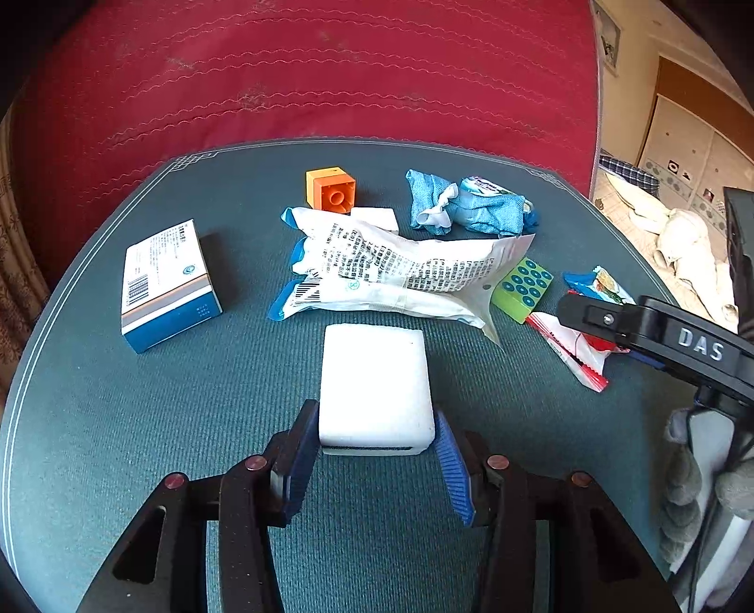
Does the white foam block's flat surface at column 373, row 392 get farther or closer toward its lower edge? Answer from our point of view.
closer
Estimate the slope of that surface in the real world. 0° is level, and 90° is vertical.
3°
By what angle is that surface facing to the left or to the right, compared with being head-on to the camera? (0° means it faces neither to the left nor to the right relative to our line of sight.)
right by 5°
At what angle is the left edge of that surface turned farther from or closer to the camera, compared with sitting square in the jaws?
closer by 5°
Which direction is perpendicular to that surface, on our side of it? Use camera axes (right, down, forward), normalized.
x=0.09, y=-0.65, z=-0.76
